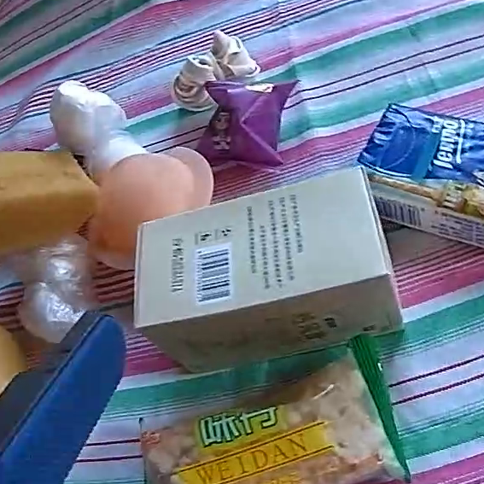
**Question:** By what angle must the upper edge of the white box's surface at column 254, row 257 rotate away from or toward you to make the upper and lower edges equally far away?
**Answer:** turn it toward me by 30°

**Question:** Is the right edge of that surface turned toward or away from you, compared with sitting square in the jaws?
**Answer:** toward

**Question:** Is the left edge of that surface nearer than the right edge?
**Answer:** no

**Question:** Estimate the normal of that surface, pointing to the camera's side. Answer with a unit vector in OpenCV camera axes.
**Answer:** x=-0.35, y=-0.50, z=-0.79

